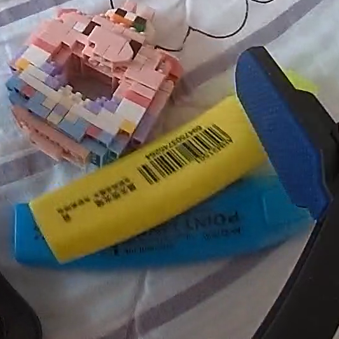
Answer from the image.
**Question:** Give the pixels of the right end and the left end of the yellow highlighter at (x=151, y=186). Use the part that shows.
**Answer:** (x=254, y=125) and (x=42, y=234)

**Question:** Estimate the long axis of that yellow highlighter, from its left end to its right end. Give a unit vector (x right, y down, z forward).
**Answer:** x=0.83, y=-0.46, z=0.33

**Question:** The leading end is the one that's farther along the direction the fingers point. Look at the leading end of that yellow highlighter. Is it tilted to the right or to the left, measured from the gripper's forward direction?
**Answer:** Right

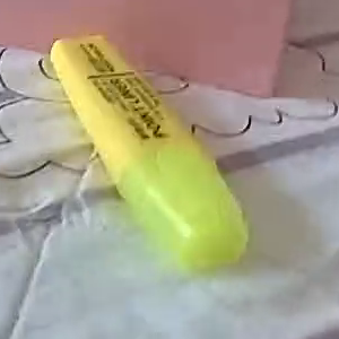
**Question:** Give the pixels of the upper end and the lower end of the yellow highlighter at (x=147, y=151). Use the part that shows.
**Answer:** (x=69, y=32) and (x=220, y=272)

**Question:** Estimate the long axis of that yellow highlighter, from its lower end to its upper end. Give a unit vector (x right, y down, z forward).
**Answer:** x=-0.37, y=-0.59, z=0.72

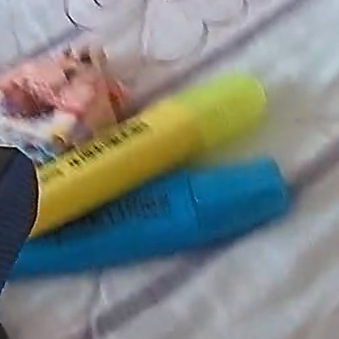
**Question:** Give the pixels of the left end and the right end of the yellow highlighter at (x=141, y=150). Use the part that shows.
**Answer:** (x=17, y=211) and (x=264, y=86)

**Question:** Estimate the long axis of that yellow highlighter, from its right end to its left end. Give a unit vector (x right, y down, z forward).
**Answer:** x=-0.84, y=0.46, z=-0.30

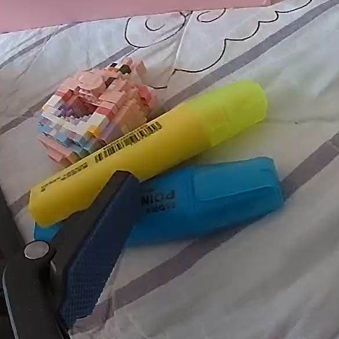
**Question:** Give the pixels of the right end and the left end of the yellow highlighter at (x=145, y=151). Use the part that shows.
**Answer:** (x=264, y=92) and (x=27, y=207)

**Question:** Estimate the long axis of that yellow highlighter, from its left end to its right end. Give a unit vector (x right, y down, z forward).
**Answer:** x=0.89, y=-0.45, z=0.06

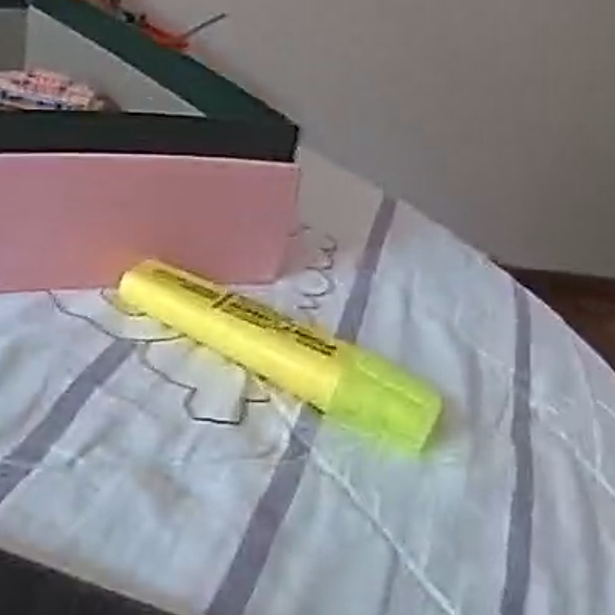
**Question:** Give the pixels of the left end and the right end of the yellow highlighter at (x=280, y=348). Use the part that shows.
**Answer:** (x=123, y=273) and (x=431, y=432)

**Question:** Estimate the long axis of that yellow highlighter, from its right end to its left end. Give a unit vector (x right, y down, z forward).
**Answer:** x=-0.89, y=-0.40, z=0.23

